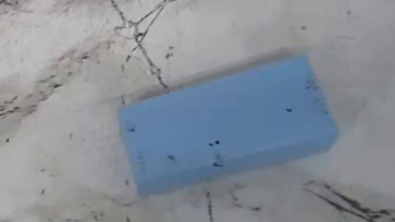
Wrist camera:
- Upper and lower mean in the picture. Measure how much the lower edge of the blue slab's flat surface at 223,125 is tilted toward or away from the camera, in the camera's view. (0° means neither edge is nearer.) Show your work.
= Normal (right, down, forward): x=0.01, y=-0.43, z=-0.90
Result: 24° toward the camera
